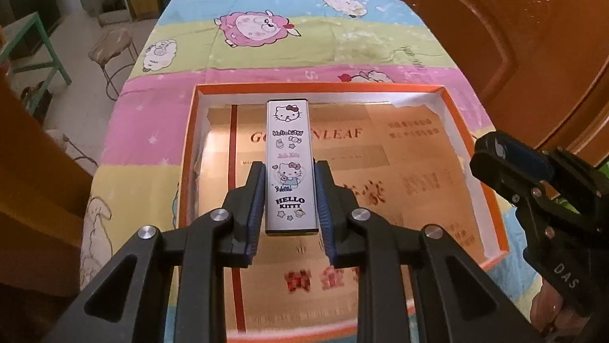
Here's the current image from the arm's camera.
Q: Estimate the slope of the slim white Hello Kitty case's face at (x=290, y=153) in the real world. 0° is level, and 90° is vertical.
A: 8°.
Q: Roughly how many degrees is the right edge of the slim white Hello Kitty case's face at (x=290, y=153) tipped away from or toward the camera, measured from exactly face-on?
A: 3° toward.
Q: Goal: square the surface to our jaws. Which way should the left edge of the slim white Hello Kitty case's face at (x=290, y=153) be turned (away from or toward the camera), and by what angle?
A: Turn it 3° toward the camera.
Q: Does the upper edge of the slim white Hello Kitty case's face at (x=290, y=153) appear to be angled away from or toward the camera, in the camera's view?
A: Away.
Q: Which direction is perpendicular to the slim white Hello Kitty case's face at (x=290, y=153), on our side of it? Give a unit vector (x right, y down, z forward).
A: [0.01, -0.37, -0.93]
